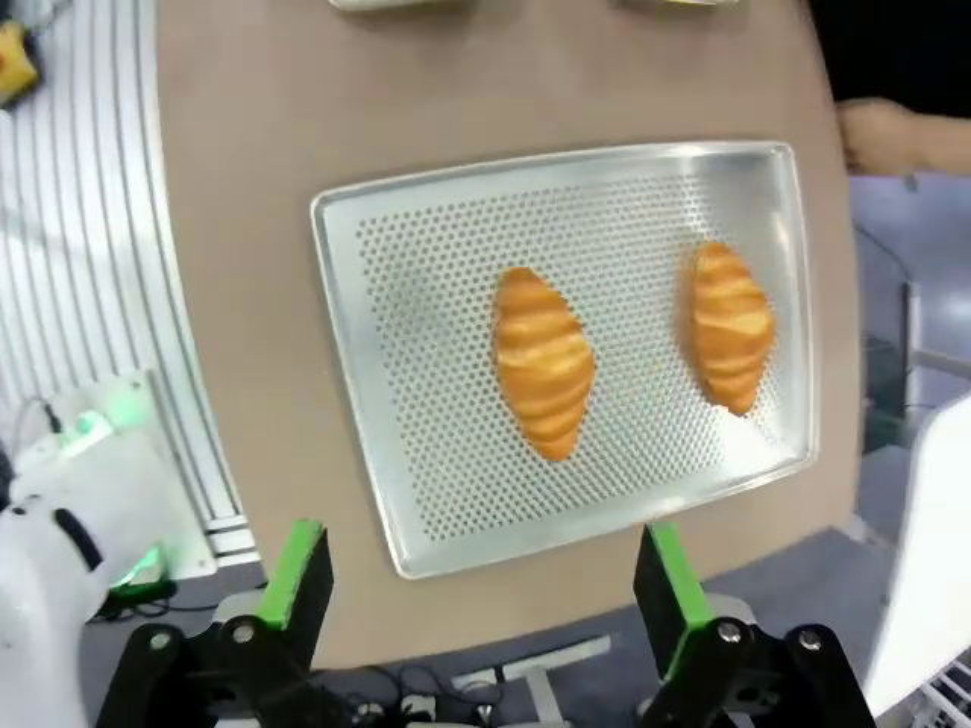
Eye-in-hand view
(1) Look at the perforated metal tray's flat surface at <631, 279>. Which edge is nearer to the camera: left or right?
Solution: Left
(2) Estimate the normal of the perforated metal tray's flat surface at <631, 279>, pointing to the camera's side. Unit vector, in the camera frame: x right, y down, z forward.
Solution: x=0.15, y=0.18, z=-0.97
